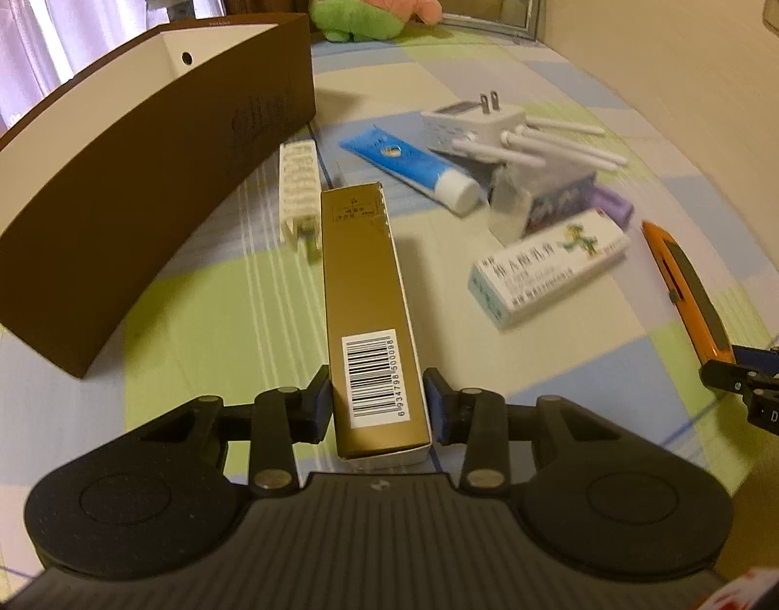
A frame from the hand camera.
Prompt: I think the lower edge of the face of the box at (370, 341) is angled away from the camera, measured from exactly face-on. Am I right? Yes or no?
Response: no

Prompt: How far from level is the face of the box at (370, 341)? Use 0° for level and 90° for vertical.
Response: 4 degrees

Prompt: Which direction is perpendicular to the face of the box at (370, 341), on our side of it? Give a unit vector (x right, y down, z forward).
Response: x=-0.06, y=-0.52, z=-0.85

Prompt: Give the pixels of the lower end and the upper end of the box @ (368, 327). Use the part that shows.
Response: (388, 467) and (349, 186)

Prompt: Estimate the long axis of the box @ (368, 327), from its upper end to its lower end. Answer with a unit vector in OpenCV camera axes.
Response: x=0.15, y=0.84, z=-0.53

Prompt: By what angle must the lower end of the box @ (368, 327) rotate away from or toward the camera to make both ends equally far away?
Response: turn it 34 degrees away from the camera

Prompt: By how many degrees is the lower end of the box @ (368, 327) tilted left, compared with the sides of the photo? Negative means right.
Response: -8

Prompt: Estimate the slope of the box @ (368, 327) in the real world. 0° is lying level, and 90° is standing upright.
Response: 2 degrees

